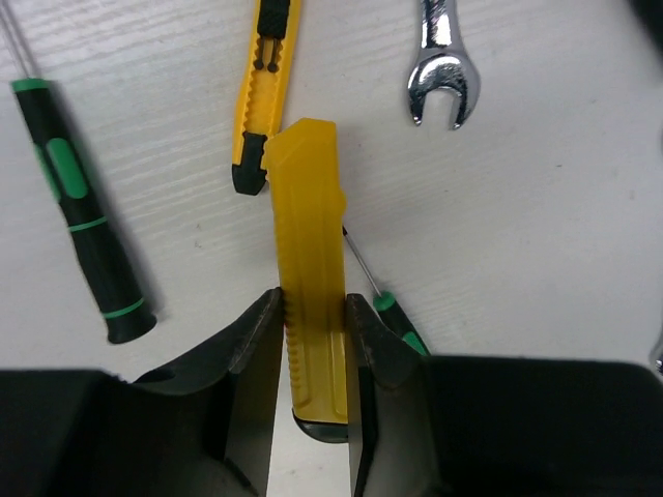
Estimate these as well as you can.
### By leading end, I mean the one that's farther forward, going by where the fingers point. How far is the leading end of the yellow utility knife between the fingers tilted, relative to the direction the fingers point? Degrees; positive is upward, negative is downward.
59

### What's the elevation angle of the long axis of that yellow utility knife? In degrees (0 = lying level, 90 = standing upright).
3 deg

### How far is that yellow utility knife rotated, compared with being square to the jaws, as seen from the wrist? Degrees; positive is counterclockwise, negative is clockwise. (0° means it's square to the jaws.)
3

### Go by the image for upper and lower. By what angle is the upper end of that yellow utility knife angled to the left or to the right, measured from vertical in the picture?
4 deg left

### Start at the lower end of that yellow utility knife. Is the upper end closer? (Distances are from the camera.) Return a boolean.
True

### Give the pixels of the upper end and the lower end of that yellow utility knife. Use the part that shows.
(302, 118) and (323, 443)

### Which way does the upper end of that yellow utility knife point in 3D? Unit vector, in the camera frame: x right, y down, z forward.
[-0.04, -0.94, -0.33]

